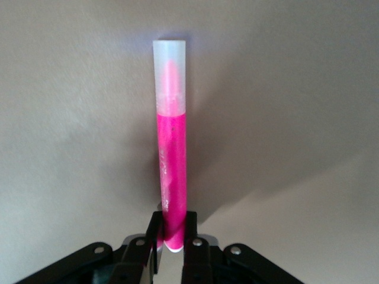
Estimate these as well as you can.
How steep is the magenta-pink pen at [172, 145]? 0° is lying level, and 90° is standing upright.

4°

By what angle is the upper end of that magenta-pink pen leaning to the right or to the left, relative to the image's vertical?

left by 2°

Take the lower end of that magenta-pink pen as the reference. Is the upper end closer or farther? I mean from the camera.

closer

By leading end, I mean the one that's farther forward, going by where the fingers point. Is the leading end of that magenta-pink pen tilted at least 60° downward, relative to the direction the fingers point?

yep

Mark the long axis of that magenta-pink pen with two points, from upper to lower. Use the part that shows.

[169, 40] and [175, 251]

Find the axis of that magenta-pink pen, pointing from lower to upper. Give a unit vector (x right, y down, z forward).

[0.00, -0.93, -0.37]

